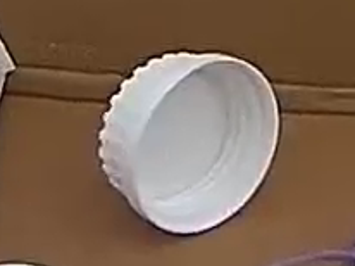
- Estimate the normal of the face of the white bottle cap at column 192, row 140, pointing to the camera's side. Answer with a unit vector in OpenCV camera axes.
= (0.47, 0.30, -0.83)
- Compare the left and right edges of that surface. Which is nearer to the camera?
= left
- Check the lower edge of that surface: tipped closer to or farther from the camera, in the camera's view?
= farther
